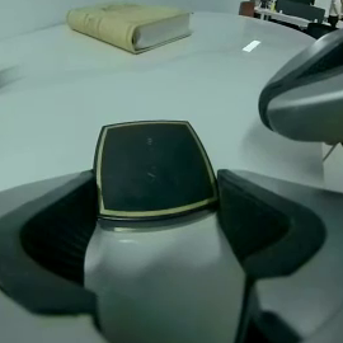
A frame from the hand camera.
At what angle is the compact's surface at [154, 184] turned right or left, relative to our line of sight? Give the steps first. Normal (right, down, forward): x=0.09, y=-0.49, z=-0.86
Result: 2 degrees right
